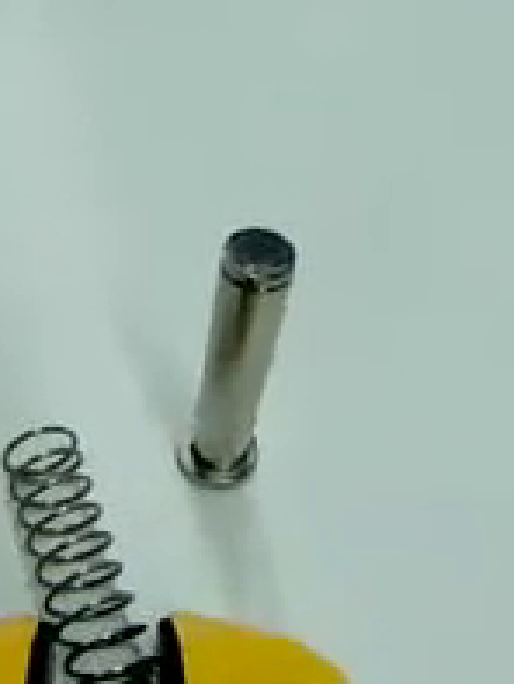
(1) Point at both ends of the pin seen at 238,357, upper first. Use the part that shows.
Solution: 262,228 and 211,484
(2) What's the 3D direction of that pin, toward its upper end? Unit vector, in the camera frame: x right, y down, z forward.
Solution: x=0.14, y=-0.65, z=-0.75
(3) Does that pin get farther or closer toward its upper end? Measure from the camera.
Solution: Closer.
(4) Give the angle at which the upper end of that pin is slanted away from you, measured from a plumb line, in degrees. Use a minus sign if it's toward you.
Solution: 0
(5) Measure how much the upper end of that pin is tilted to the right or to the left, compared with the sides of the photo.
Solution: 11 degrees right.
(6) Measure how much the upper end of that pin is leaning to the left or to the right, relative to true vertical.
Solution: 0 degrees.
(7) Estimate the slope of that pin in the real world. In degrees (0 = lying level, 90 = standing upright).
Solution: 90 degrees.
